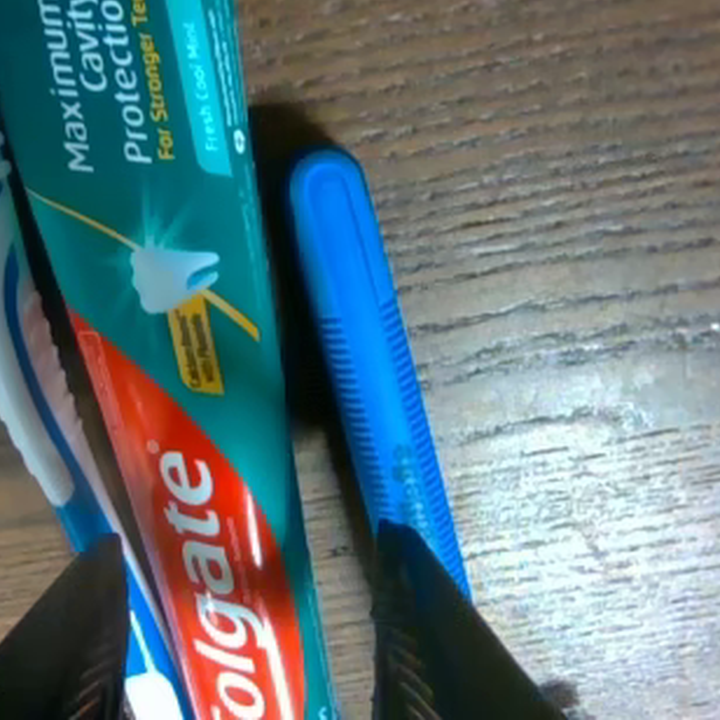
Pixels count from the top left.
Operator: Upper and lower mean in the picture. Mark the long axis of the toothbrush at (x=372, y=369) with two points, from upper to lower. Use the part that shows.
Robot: (x=311, y=153) and (x=438, y=602)
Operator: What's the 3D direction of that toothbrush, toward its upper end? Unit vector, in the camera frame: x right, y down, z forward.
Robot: [-0.25, -0.90, -0.37]
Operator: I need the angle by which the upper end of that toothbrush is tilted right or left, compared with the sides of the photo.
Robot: Left by 16 degrees
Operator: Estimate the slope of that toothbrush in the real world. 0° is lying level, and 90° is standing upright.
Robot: 3 degrees
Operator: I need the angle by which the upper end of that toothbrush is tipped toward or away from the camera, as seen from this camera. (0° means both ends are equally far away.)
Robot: Toward by 25 degrees
